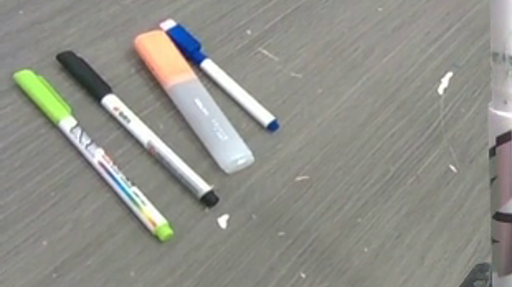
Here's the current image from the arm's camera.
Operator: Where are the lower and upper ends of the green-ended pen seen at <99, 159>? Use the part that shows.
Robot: <169, 239> and <21, 70>
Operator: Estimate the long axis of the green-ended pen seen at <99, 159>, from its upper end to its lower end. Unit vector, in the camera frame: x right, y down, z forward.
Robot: x=0.59, y=0.71, z=-0.37
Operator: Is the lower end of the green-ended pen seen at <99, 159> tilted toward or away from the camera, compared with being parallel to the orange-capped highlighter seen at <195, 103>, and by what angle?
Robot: 2° toward
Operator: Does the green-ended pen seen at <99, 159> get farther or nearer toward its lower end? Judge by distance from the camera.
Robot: nearer
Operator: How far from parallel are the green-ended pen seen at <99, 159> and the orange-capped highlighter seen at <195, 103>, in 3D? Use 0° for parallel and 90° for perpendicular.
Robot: 6°
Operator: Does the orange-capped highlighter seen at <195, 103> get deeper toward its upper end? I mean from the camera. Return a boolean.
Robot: true
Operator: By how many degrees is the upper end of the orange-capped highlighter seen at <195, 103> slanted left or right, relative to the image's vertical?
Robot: 35° left
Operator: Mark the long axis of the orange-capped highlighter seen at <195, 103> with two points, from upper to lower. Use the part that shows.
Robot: <145, 32> and <241, 169>
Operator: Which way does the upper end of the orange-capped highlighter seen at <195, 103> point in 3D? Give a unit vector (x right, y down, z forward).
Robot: x=-0.51, y=-0.78, z=0.36
